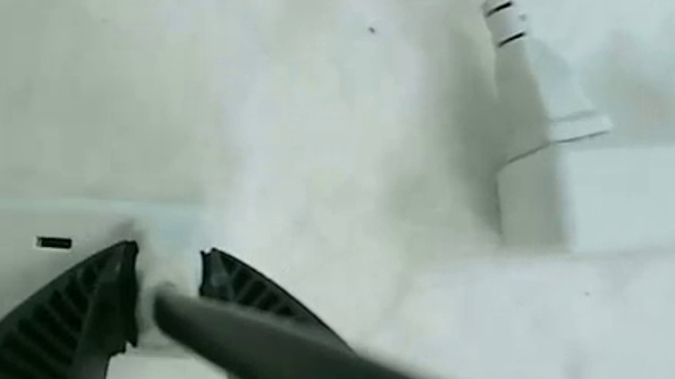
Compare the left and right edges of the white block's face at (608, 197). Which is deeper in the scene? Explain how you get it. Normal (right, down, forward): x=0.23, y=-0.02, z=-0.97
Result: right
